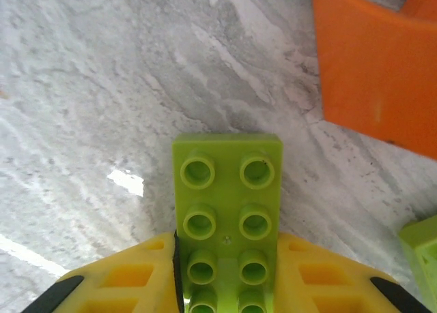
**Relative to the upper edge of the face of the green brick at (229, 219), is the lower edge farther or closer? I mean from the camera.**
Farther.

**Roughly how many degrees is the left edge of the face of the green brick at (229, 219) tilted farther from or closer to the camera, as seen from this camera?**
2° farther.

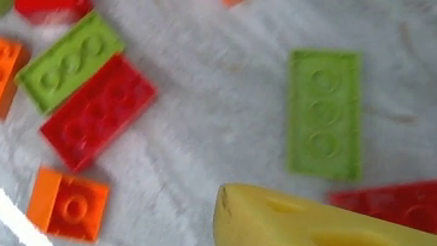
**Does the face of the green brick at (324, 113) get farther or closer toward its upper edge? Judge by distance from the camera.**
Farther.

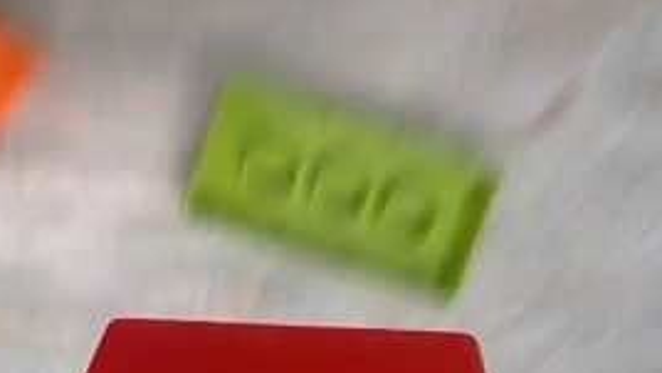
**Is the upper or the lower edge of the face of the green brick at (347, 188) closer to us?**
Upper.

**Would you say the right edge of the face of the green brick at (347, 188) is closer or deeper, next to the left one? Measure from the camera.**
Deeper.

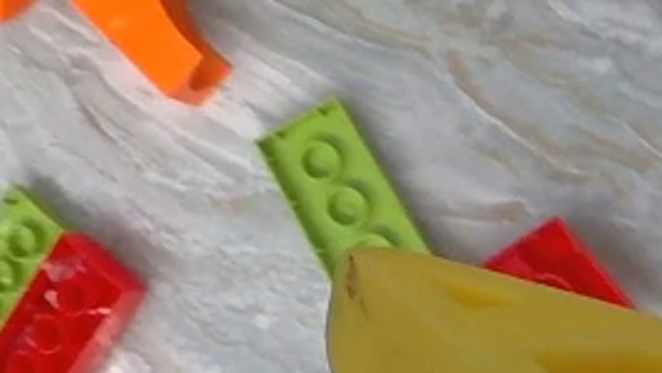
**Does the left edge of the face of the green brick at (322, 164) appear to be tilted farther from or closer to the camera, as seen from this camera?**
Farther.

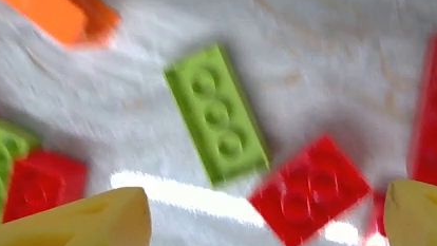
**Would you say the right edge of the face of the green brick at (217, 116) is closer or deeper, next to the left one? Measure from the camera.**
Closer.

